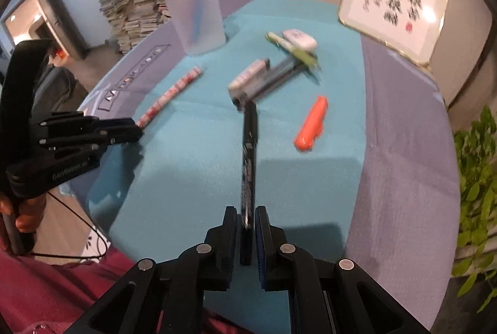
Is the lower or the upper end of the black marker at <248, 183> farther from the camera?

the upper end

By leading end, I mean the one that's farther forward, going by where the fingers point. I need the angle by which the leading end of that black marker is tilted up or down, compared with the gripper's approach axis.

51° up

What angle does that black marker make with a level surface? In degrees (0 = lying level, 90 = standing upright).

2°

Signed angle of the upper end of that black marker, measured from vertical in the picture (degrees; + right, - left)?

2

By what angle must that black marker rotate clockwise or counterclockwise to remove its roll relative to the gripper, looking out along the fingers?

turn it 3° counterclockwise

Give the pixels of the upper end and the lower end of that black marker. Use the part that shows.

<251, 101> and <245, 265>

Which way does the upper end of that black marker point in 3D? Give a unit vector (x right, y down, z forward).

[0.03, -0.92, 0.39]

